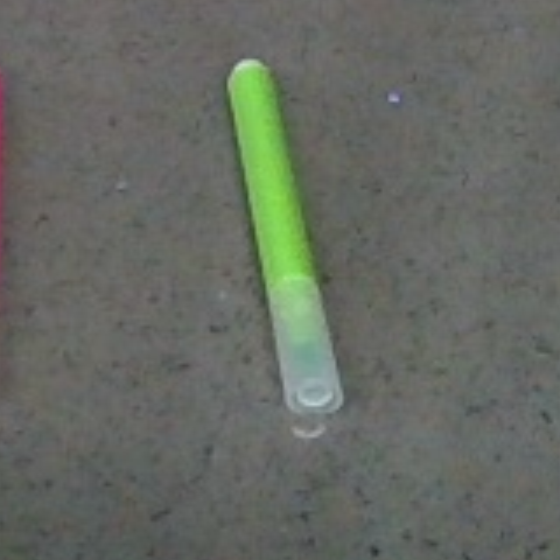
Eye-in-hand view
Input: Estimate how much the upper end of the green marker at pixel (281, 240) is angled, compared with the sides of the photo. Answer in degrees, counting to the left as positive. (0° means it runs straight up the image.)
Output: 11
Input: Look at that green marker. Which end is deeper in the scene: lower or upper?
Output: upper
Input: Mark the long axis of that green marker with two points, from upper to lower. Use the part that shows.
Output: (245, 60) and (320, 434)
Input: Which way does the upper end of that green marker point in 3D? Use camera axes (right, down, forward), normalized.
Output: [-0.13, -0.78, 0.61]
